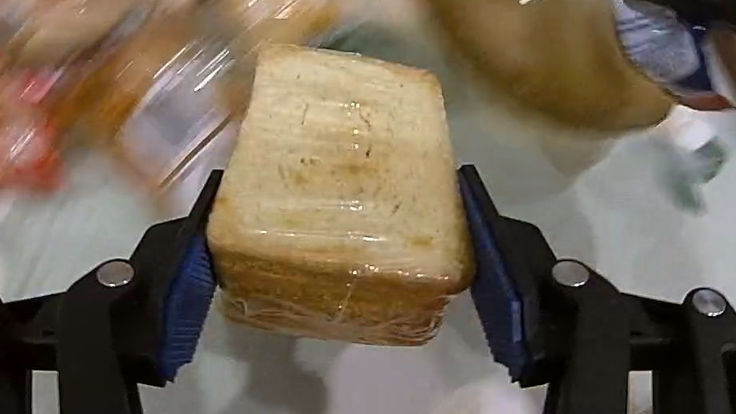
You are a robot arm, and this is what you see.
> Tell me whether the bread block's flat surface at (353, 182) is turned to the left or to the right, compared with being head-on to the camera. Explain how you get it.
Normal (right, down, forward): (0.17, -0.59, -0.79)
Result: Right.
